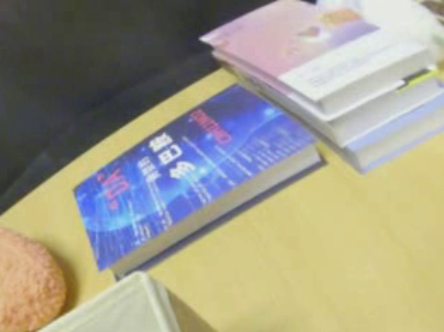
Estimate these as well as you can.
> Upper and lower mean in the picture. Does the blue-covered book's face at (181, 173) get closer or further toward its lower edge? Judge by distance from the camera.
Closer
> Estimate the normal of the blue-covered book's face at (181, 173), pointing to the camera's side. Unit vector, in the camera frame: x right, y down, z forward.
[-0.45, -0.65, -0.61]
